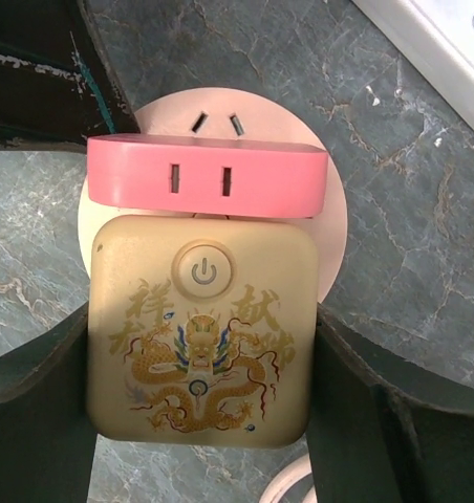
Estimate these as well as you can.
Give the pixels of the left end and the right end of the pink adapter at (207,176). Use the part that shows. (87,171) and (327,182)
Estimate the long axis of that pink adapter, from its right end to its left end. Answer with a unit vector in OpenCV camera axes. [-1.00, -0.05, -0.04]
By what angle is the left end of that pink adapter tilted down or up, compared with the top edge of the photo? 3° up
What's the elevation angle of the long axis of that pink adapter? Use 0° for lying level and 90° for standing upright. 1°
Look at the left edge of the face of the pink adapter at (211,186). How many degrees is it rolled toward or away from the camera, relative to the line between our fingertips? 1° away
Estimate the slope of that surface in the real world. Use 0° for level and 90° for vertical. 1°
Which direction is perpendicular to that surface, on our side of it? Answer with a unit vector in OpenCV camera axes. [0.04, 0.09, -1.00]
